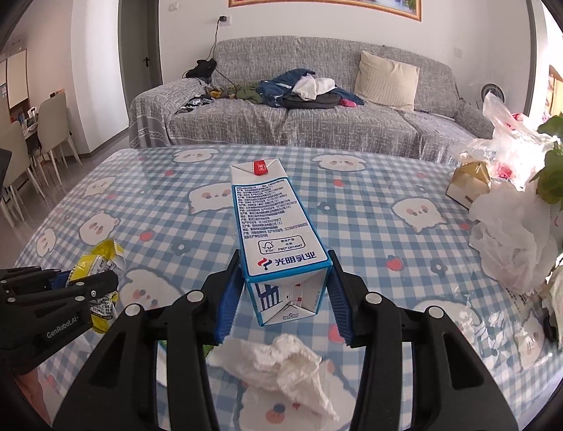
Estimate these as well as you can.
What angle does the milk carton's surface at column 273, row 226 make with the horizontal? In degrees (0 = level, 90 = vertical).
2 degrees
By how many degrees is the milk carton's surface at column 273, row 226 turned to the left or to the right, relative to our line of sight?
left by 5 degrees
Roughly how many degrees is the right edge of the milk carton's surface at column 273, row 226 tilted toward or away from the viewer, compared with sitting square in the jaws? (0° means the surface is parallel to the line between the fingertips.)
toward by 1 degree
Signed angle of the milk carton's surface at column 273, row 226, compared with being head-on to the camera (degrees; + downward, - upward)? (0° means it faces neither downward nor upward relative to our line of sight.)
-44
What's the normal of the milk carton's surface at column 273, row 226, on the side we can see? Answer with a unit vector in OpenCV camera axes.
x=-0.03, y=-0.73, z=-0.68
